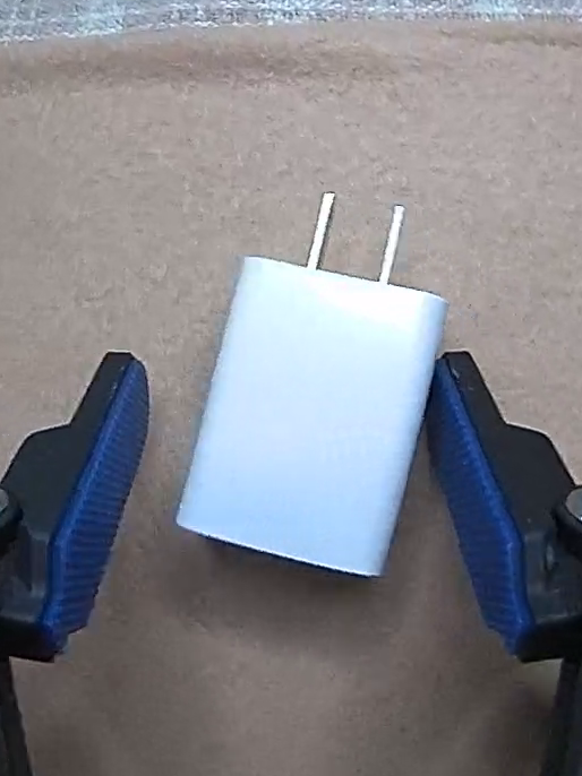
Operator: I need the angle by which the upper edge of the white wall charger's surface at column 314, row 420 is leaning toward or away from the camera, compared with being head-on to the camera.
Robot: 0°
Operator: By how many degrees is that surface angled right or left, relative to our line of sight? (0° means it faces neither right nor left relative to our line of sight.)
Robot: 4° left
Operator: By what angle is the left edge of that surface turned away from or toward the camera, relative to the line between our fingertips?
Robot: 7° away from the camera
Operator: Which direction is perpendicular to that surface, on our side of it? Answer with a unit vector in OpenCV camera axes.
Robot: [-0.11, -0.05, -0.99]
